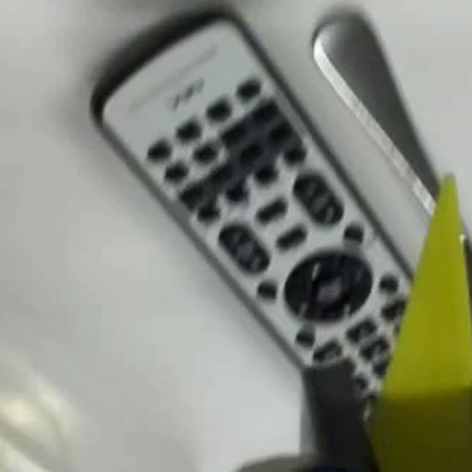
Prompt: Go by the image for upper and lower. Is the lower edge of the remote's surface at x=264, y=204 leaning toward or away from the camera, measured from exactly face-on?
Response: away

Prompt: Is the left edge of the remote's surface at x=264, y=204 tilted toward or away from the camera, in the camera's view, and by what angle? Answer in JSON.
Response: {"direction": "toward", "degrees": 16}

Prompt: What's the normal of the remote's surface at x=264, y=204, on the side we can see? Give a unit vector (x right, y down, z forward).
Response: x=0.23, y=0.48, z=-0.85

